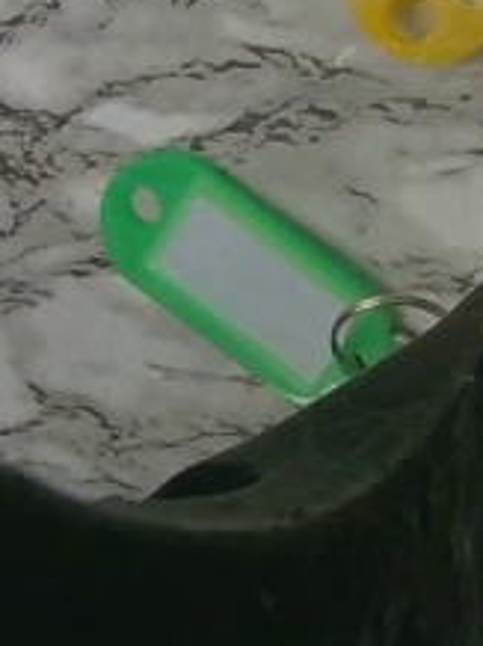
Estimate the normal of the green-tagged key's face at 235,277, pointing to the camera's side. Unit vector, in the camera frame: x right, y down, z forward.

[-0.47, 0.30, -0.83]

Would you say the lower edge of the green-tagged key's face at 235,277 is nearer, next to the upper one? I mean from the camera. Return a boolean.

False

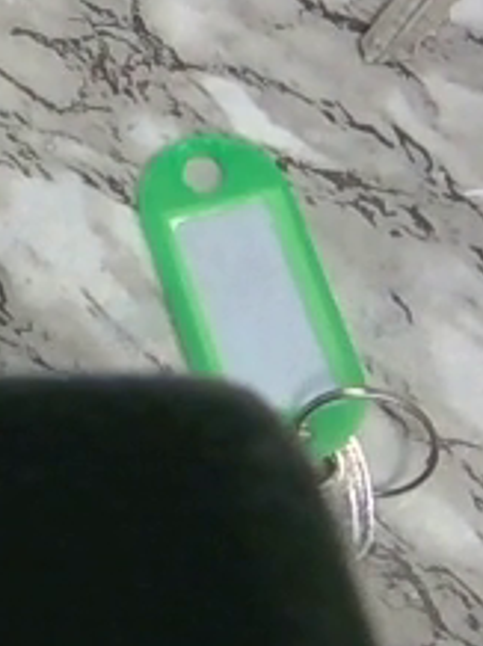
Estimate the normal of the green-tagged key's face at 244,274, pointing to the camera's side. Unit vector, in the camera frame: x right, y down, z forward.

[0.19, 0.00, -0.98]

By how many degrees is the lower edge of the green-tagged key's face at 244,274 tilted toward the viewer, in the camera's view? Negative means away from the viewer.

2

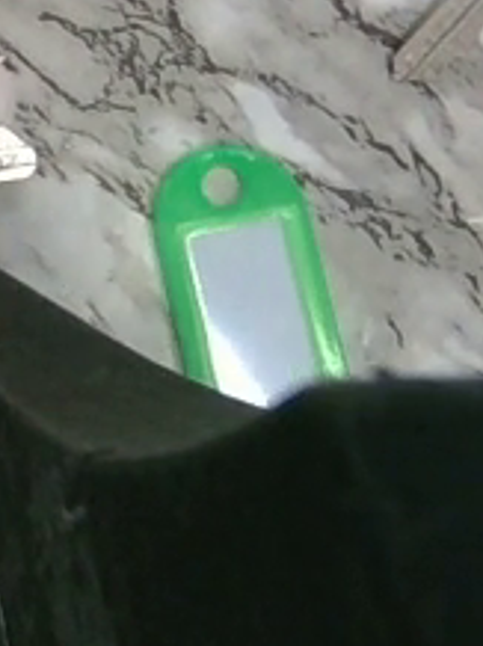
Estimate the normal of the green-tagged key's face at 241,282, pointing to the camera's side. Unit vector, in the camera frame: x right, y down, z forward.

[0.32, 0.11, -0.94]

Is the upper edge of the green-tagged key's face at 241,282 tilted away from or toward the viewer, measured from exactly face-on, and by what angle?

5° toward the viewer.

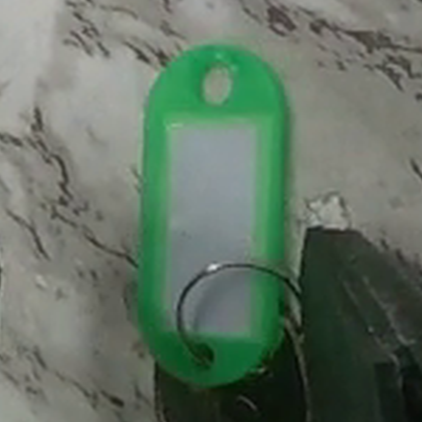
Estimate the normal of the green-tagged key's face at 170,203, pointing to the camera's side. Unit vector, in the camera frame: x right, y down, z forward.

[-0.47, -0.01, -0.88]

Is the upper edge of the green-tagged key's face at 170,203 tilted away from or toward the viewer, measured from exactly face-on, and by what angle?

1° away from the viewer.

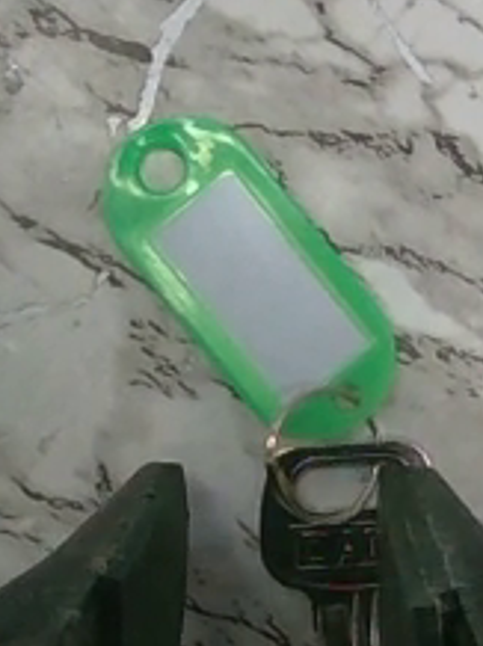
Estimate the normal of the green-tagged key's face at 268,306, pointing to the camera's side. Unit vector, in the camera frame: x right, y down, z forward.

[0.10, 0.03, -0.99]

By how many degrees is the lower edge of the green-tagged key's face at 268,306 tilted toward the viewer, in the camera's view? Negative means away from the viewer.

-1

